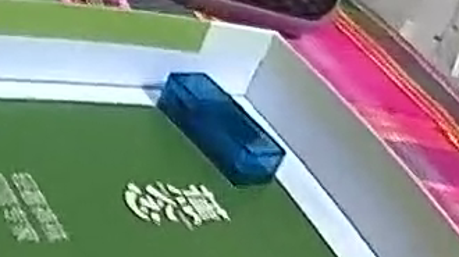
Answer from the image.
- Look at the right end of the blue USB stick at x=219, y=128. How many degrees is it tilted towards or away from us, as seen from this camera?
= 25 degrees towards
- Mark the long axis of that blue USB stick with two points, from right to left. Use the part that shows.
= x=274, y=178 and x=164, y=79
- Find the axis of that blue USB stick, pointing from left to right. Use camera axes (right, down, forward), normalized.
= [0.68, 0.60, -0.42]
